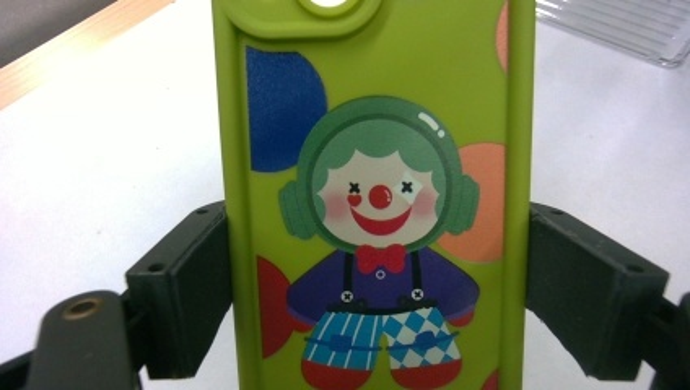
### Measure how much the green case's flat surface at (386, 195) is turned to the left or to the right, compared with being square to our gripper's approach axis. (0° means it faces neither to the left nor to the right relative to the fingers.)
0 deg

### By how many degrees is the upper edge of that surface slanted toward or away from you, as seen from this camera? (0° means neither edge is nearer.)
8 deg toward

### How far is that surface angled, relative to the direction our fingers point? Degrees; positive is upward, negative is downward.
10

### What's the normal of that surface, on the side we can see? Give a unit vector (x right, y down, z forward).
(0.01, 0.13, -0.99)

